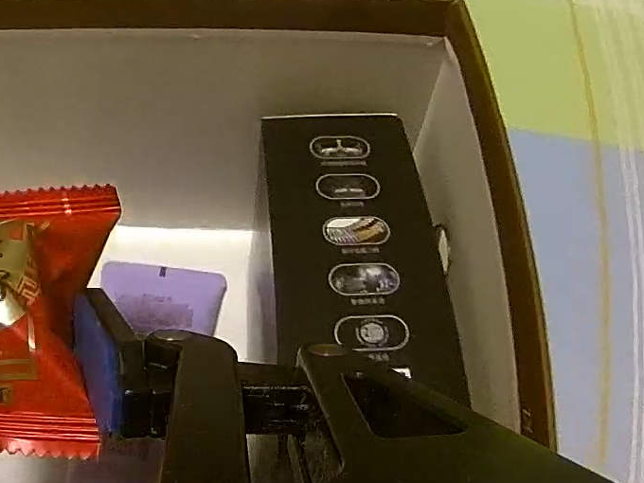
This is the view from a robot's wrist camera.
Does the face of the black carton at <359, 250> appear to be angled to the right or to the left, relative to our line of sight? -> to the right
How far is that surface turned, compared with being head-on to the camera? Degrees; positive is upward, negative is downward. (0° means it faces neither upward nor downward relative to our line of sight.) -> 41
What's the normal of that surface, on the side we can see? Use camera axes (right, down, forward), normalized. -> x=0.13, y=-0.65, z=-0.75
